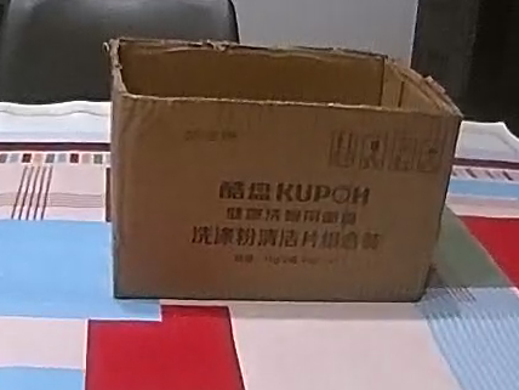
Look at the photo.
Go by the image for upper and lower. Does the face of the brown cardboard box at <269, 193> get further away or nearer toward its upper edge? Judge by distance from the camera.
nearer
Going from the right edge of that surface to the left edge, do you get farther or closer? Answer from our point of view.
closer
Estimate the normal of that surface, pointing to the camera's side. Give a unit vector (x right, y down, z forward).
[0.16, 0.45, -0.88]
